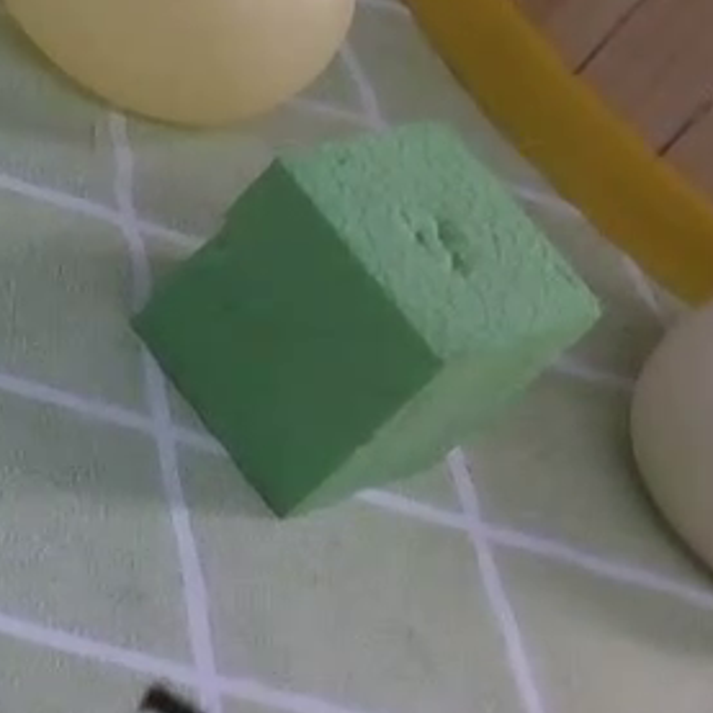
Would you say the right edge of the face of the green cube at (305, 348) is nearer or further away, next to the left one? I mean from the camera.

Nearer.

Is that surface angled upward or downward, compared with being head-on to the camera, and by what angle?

13° downward.

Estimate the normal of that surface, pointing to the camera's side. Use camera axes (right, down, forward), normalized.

(-0.56, 0.19, -0.81)

